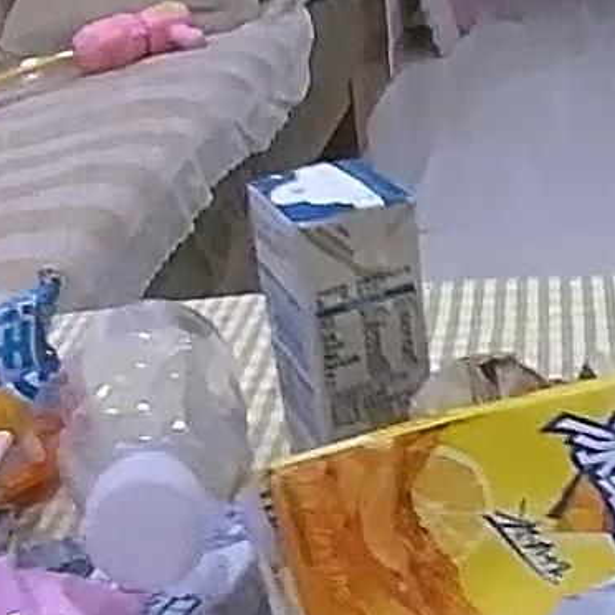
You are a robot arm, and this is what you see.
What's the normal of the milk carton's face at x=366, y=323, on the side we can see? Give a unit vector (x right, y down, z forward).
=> (0.32, 0.33, -0.89)
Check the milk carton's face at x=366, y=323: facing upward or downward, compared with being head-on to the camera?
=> down
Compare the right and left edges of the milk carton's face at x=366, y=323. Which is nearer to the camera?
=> left
